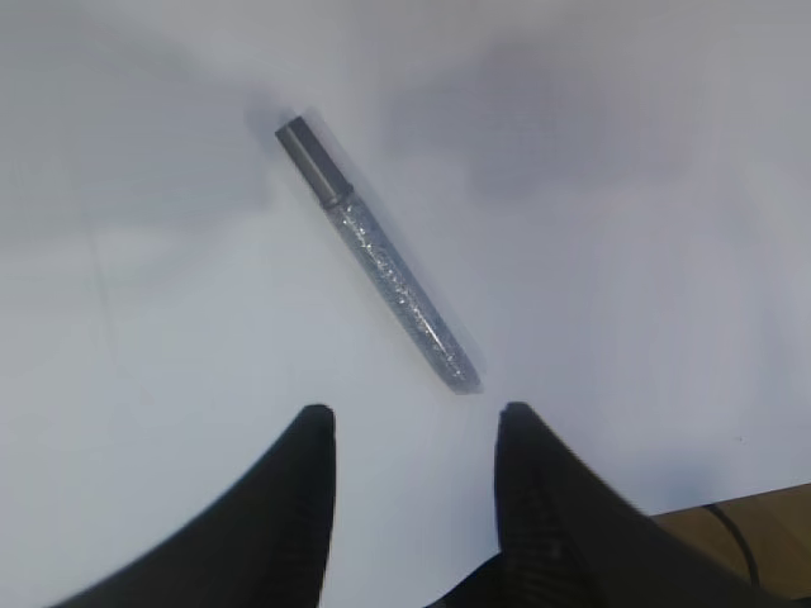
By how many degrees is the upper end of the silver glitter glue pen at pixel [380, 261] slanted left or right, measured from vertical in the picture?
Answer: Left by 34 degrees
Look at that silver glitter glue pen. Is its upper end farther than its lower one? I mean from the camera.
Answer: No
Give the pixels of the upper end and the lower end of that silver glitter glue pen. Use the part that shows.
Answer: [288, 123] and [470, 395]
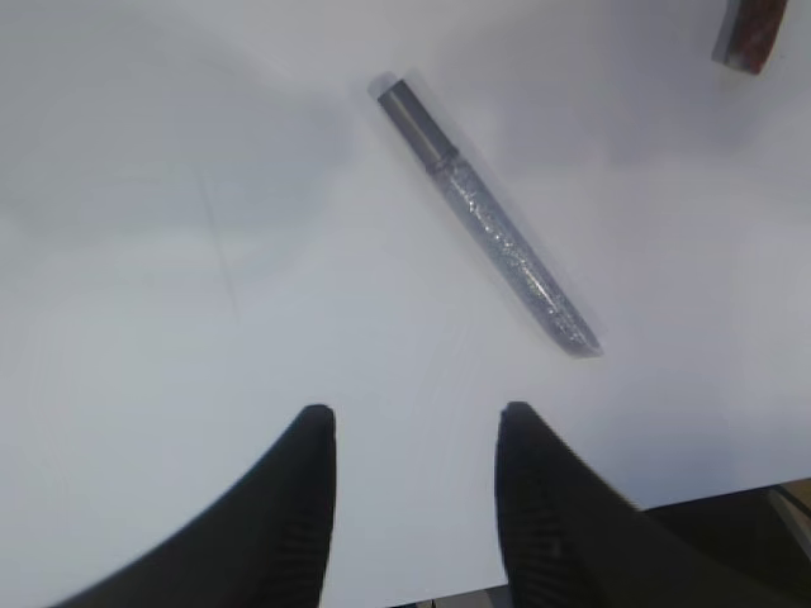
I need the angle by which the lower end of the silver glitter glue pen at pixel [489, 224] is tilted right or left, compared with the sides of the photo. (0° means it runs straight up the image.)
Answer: Right by 37 degrees
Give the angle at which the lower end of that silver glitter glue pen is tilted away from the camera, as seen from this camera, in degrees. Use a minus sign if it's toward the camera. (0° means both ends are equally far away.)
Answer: 16
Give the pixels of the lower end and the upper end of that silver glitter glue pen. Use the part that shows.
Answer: [592, 360] and [387, 89]
